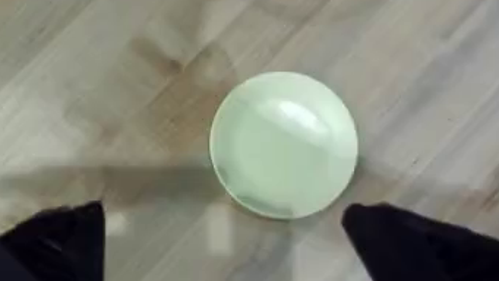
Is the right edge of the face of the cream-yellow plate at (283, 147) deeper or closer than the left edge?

Deeper

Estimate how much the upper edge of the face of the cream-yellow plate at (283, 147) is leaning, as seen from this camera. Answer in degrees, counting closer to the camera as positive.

-6

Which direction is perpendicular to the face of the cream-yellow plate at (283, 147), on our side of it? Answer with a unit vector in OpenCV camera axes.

[0.24, -0.12, -0.96]

